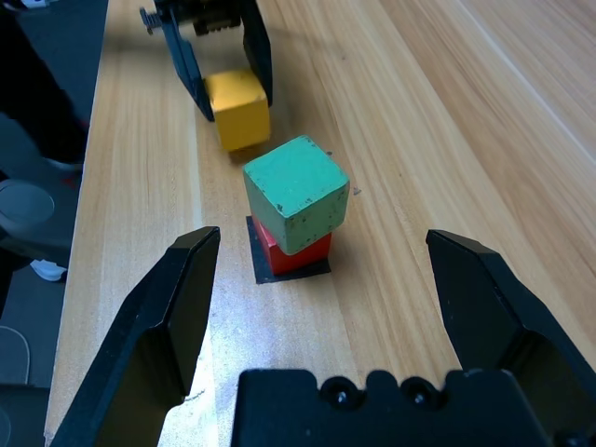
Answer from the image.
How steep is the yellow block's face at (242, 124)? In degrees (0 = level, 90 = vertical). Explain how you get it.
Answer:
Normal (right, down, forward): (0.38, 0.72, -0.59)
Up: (-0.02, -0.55, -0.84)
Result: 85°
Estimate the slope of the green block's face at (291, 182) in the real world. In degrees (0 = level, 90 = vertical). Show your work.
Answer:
Normal (right, down, forward): (-0.05, -0.55, -0.83)
Up: (-0.02, -0.55, -0.84)
Result: 2°
